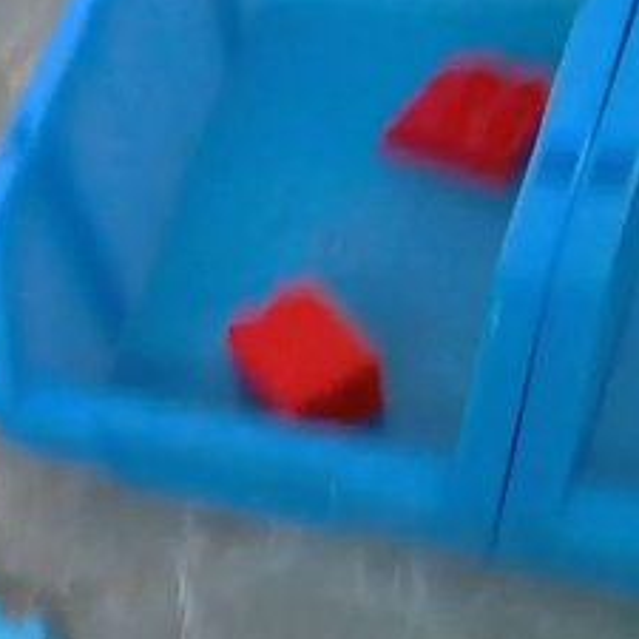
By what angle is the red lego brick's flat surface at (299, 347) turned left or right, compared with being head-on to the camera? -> Left by 8°
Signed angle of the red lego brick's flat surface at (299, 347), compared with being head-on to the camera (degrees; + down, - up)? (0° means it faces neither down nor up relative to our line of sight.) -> -32
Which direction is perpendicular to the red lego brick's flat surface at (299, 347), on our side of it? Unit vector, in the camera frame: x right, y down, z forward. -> x=-0.11, y=-0.55, z=-0.83
